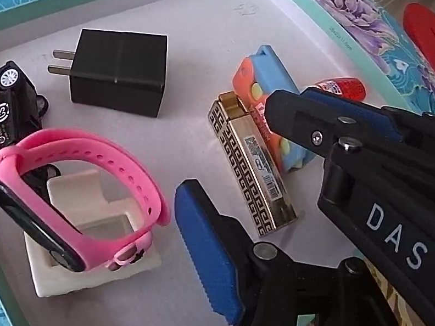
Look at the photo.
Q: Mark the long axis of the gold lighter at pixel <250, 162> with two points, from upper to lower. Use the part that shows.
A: <219, 94> and <277, 231>
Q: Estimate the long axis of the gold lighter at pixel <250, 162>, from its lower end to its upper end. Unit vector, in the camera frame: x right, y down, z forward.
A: [-0.38, -0.89, 0.27]
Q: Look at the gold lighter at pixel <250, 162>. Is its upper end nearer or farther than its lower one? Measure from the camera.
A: Farther.
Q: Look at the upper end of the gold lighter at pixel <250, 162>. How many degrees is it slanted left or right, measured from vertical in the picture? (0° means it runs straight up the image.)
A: 23 degrees left.
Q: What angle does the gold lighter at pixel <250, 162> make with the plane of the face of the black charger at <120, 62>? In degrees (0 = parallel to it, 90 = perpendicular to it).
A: 1 degree.
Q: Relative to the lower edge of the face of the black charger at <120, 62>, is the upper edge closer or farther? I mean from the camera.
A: Farther.
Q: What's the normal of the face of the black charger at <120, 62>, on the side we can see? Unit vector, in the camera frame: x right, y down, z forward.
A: [0.29, -0.41, -0.87]
